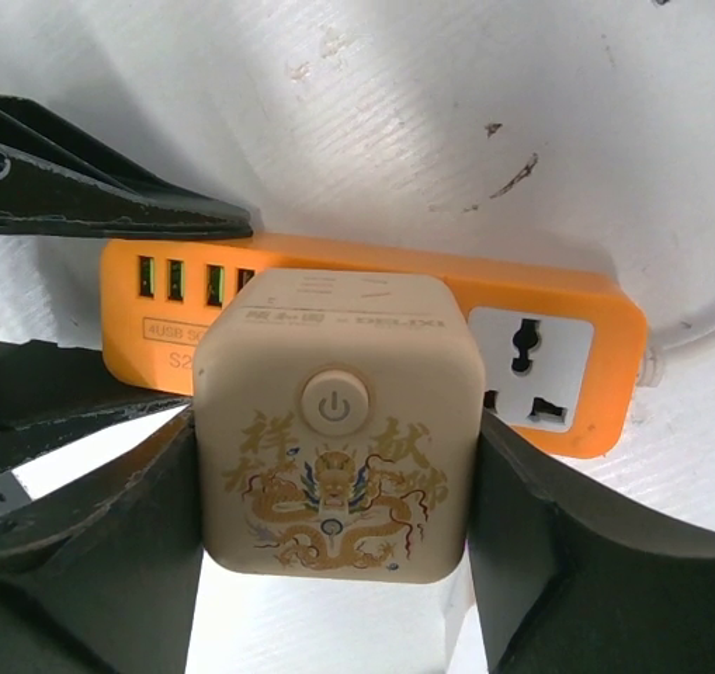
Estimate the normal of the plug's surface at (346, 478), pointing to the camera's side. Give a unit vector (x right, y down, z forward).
x=0.00, y=0.23, z=-0.97
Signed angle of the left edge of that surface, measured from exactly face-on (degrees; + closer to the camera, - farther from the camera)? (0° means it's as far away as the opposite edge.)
-1
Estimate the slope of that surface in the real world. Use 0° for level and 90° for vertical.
10°
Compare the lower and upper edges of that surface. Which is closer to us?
Upper
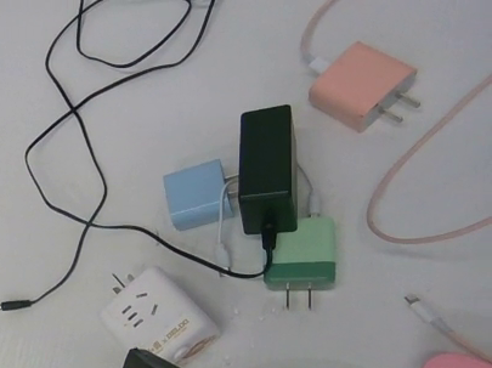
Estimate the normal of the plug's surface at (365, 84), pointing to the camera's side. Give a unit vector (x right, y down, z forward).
x=-0.11, y=-0.35, z=-0.93
